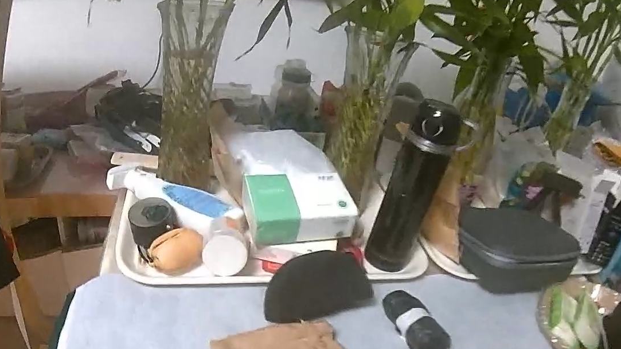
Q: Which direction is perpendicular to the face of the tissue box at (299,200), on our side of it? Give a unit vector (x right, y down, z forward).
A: x=0.16, y=-0.78, z=-0.61
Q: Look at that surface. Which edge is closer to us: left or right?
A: Left
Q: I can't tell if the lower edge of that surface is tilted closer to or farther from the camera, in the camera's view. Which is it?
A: Closer
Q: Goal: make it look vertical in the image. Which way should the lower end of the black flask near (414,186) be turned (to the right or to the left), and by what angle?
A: Turn it 22 degrees right
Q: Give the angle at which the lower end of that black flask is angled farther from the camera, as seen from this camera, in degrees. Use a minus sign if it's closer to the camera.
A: 26
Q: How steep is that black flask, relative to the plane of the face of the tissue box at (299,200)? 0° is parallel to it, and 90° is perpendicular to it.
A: 80 degrees
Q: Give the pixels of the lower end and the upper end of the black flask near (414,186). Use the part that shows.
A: (380,269) and (447,103)
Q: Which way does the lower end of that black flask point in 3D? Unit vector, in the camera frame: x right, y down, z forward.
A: x=-0.22, y=0.86, z=0.46
